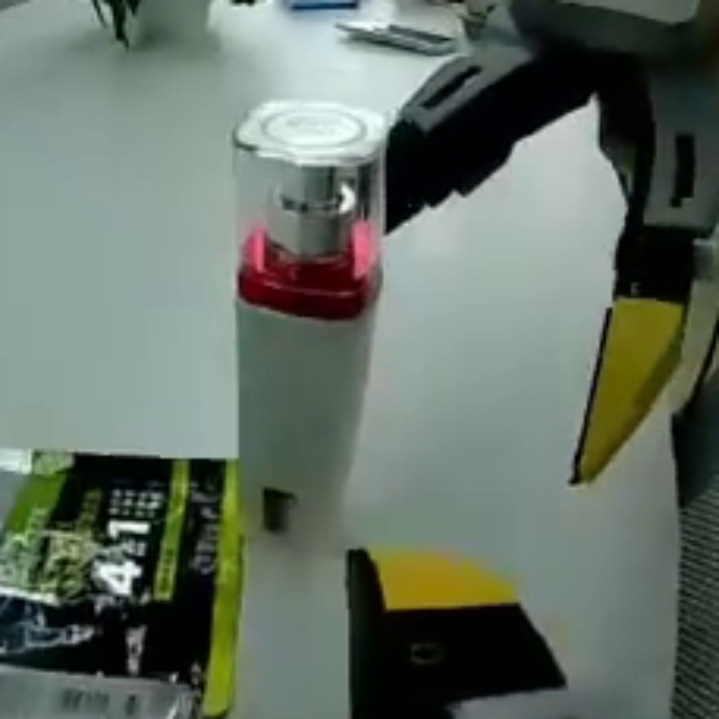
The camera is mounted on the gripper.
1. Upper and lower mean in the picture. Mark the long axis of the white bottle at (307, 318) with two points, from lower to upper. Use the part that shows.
(291, 534) and (310, 102)
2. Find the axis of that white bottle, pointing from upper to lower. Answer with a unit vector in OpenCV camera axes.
[-0.08, 0.80, 0.59]
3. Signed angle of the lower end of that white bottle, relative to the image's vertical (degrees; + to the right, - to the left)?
-3
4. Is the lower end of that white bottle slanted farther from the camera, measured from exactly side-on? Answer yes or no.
yes
